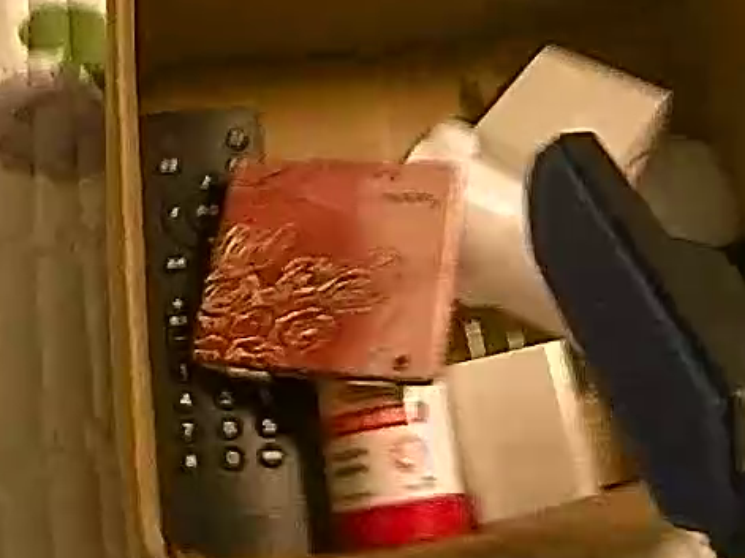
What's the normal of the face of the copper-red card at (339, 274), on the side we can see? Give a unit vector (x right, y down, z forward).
[-0.16, -0.35, -0.92]
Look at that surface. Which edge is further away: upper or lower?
Upper.
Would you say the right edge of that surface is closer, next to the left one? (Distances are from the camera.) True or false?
True.
